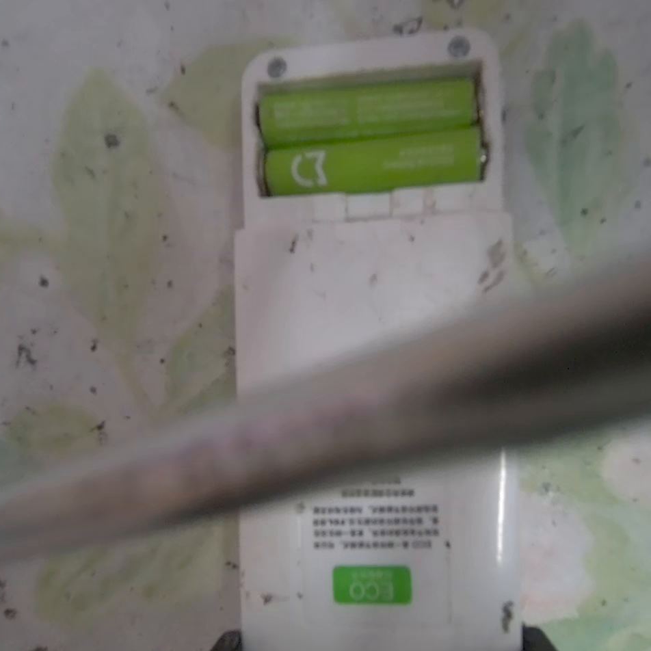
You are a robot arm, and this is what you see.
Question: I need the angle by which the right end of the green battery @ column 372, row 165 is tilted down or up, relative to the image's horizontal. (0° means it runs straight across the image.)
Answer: Up by 6°

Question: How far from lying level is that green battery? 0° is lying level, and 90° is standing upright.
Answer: 4°

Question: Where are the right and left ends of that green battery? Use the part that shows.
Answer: column 481, row 153 and column 264, row 176

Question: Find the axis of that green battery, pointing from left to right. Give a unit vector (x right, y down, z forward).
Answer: x=0.97, y=-0.07, z=-0.24

